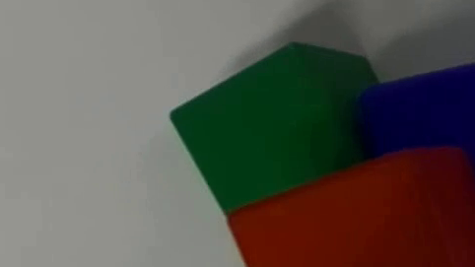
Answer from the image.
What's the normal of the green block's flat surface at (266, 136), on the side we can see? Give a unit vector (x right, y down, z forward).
(-0.55, 0.04, -0.83)
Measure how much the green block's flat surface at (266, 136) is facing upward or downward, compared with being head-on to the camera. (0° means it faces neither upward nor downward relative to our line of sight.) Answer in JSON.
{"direction": "down", "degrees": 3}
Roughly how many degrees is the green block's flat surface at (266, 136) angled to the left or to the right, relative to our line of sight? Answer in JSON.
{"direction": "left", "degrees": 32}
